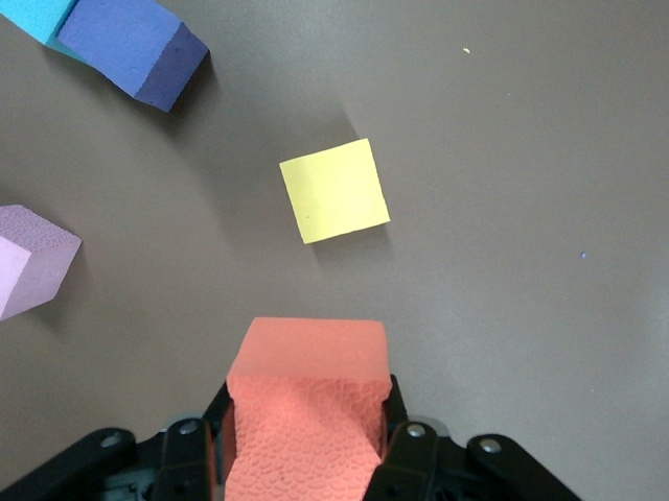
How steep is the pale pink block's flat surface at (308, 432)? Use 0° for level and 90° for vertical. 3 degrees.
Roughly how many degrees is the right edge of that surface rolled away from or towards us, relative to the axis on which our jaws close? 0 degrees.
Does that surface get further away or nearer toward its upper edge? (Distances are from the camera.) Nearer.
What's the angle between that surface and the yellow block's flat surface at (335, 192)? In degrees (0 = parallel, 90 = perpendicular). 4 degrees.
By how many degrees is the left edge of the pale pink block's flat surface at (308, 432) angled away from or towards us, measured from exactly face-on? Away by 5 degrees.
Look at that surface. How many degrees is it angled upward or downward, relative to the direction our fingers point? Down by 2 degrees.
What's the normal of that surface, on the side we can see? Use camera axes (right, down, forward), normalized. (-0.01, 0.12, -0.99)
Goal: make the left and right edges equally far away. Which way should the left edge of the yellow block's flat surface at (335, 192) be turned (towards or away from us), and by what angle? Turn it towards us by 1 degree.
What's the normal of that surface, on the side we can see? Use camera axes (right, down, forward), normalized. (-0.03, 0.18, -0.98)
